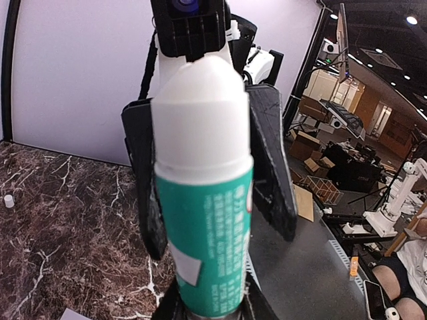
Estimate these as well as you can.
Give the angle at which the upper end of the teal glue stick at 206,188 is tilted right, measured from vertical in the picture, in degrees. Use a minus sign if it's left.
-2
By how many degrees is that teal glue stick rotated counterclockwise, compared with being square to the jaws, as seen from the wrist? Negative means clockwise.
0
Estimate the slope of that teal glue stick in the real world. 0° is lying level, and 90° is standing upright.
70°
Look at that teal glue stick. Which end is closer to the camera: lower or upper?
upper
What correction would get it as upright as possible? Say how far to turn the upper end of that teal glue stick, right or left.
turn it right by 20°
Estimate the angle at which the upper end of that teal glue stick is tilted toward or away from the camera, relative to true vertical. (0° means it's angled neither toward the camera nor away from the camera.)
away by 5°
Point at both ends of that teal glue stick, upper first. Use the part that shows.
202,56 and 210,319
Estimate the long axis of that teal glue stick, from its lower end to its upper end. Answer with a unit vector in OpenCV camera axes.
[-0.02, -0.95, -0.30]
